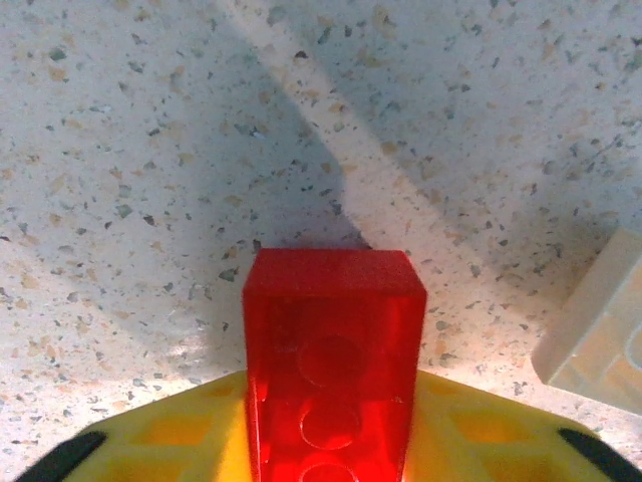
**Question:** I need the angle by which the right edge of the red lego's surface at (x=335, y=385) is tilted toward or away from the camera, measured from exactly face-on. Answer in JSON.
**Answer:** {"direction": "away", "degrees": 5}

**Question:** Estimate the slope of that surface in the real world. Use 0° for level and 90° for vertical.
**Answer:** 3 degrees.

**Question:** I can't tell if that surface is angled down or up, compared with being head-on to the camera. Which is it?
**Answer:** Down.

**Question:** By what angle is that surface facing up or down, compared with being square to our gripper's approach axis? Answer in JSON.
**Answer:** {"direction": "up", "degrees": 8}

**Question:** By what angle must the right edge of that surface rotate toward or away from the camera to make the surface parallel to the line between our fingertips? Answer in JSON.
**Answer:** {"turn": "toward", "degrees": 2}

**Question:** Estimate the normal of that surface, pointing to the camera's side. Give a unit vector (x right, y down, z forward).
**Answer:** [0.03, 0.31, -0.95]

